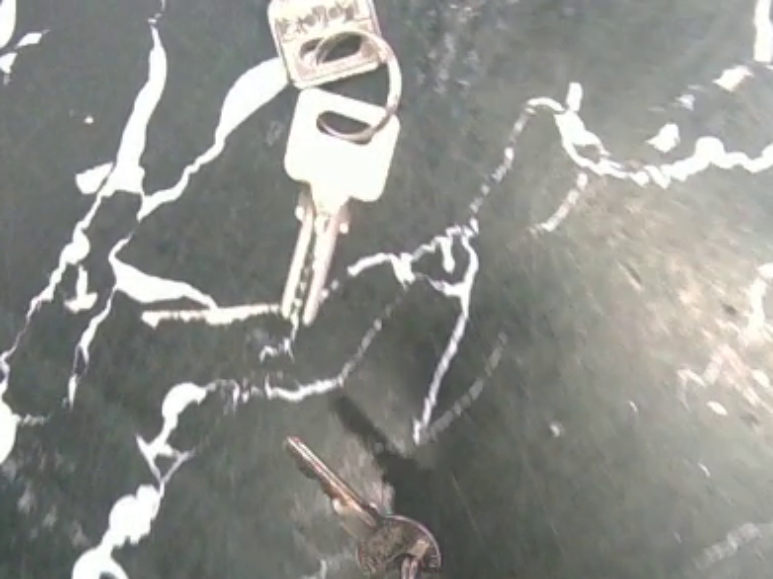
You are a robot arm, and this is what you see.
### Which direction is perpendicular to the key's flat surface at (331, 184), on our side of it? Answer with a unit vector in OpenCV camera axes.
(-0.13, 0.01, -0.99)

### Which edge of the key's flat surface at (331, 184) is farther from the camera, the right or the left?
Left

